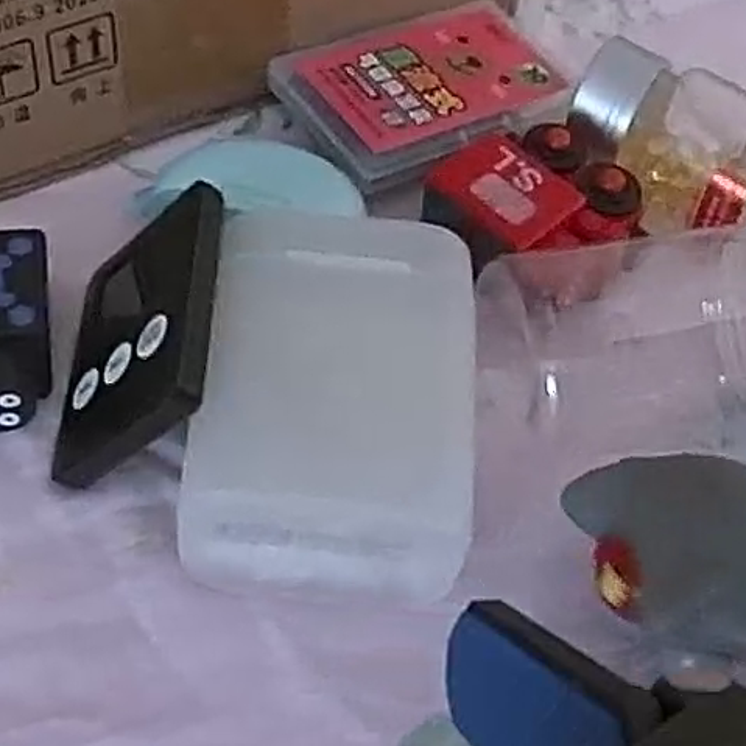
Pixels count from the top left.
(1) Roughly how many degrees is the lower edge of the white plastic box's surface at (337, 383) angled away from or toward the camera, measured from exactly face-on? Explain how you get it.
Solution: Normal (right, down, forward): [0.20, -0.49, -0.85]
Result: 29 degrees toward
